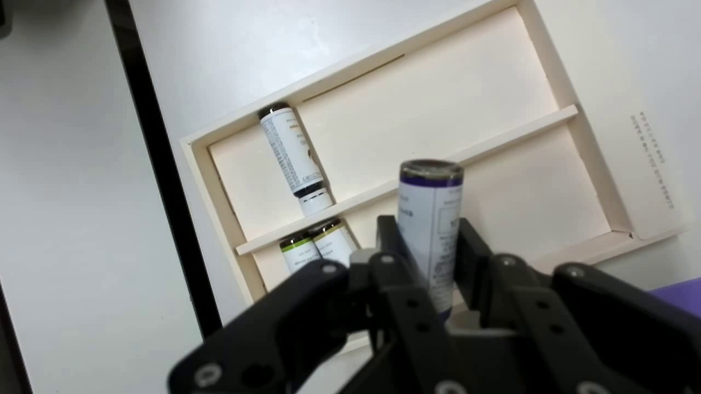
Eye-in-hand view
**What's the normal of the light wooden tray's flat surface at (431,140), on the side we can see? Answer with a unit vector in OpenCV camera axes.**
[-0.12, 0.01, -0.99]

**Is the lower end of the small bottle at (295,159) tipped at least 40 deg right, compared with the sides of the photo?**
no

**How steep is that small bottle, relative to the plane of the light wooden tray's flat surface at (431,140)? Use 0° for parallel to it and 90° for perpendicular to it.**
3 deg

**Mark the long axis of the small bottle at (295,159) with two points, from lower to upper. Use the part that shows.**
(318,211) and (271,105)

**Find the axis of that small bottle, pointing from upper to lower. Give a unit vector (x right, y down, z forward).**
[0.41, 0.91, 0.01]

